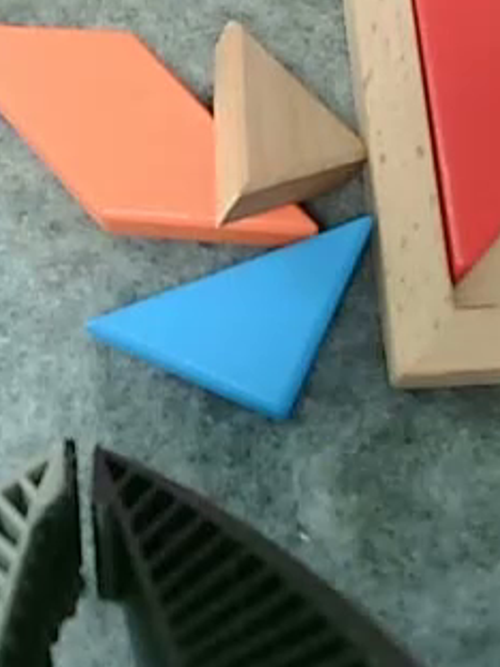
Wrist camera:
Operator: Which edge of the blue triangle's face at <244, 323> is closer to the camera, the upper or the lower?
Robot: the lower edge
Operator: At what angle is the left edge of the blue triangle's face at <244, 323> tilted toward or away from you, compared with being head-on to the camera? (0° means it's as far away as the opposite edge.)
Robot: 0°
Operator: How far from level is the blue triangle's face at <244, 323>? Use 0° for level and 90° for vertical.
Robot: 2°
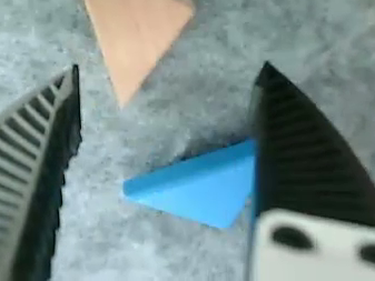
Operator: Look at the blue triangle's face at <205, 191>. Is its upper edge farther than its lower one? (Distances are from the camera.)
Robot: no
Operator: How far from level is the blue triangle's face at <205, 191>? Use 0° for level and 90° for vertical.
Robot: 1°
